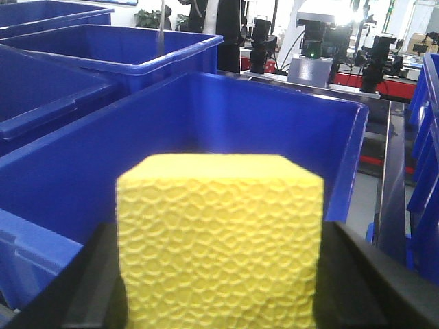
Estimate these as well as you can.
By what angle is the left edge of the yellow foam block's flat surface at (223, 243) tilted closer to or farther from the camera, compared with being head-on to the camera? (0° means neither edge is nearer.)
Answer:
Closer by 5°
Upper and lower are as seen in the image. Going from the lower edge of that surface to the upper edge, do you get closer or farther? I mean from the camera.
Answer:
Closer
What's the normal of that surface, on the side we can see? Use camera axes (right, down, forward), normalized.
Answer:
[0.07, 0.12, -0.99]
